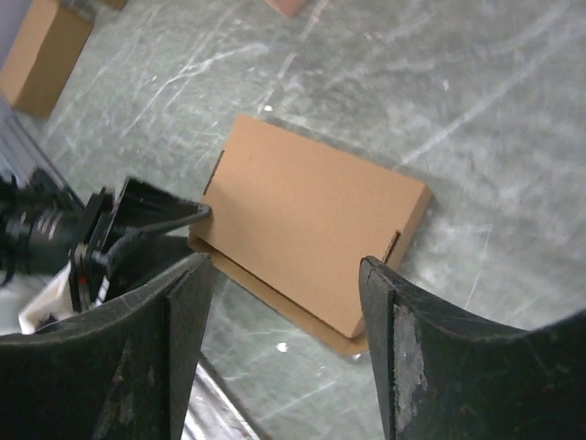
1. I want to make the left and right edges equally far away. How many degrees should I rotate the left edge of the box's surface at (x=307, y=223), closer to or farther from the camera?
Turn it closer to the camera by 27 degrees.
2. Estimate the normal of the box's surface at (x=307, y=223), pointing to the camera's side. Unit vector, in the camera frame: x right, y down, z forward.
(-0.48, -0.13, -0.87)
